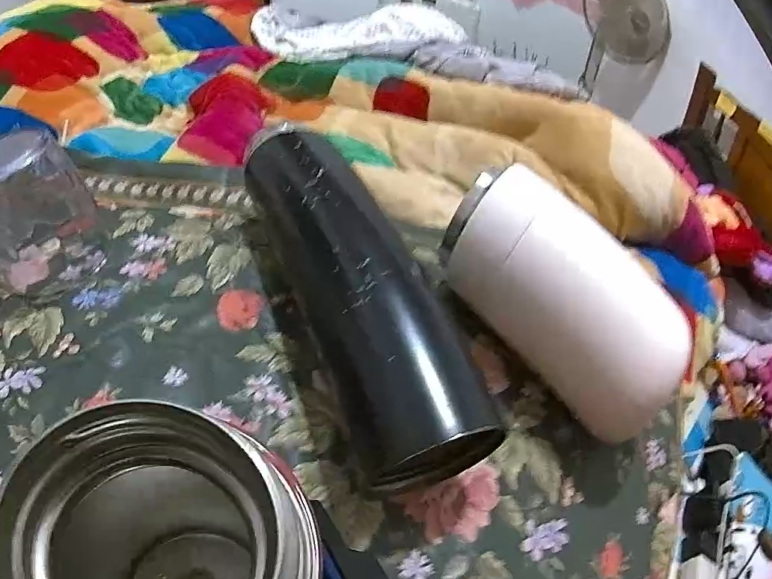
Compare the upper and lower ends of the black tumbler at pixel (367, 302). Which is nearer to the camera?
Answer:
lower
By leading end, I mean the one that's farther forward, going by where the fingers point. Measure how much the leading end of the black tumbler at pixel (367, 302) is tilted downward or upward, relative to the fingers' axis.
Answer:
up by 45°
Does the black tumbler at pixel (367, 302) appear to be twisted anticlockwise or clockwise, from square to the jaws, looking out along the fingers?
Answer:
anticlockwise
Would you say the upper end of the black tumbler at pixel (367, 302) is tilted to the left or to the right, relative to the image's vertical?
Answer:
left
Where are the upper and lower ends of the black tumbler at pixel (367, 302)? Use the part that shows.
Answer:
(272, 134) and (439, 482)
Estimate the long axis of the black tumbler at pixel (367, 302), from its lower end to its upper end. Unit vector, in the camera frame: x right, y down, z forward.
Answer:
(-0.39, -0.74, 0.55)
